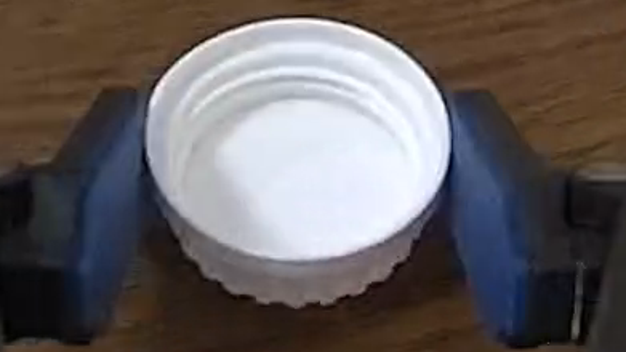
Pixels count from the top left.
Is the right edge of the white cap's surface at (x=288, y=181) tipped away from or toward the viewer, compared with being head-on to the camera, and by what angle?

Toward the viewer by 2 deg.

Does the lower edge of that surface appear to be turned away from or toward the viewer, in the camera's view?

Toward the viewer.

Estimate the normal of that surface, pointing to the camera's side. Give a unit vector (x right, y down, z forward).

x=-0.02, y=-0.63, z=-0.77

